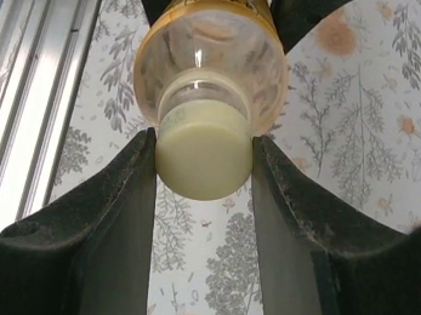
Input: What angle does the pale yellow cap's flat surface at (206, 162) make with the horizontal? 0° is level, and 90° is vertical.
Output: 46 degrees
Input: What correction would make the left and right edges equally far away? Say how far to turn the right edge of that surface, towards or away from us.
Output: turn it towards us by 1 degree
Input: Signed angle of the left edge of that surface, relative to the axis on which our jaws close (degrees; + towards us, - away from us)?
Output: 1
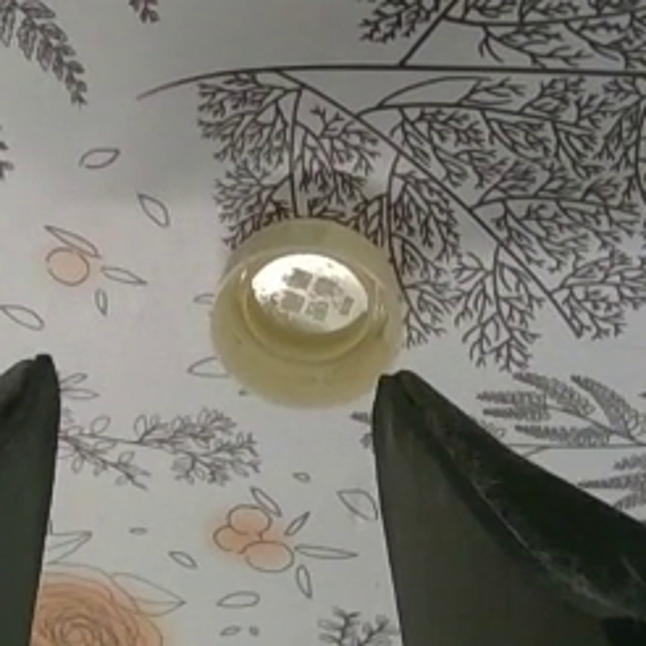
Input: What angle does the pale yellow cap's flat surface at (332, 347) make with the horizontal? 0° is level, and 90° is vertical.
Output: 2 degrees
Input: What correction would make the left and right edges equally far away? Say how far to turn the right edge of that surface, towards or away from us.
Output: turn it away from us by 2 degrees
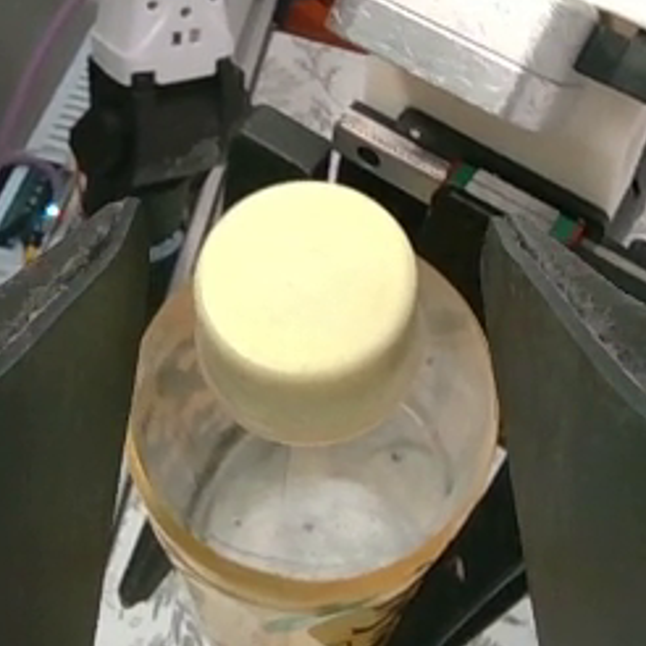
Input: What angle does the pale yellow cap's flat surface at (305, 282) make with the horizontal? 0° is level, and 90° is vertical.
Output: 18 degrees
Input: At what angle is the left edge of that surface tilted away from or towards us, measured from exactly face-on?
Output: 0 degrees
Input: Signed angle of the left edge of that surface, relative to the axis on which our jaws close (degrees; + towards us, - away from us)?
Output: 0
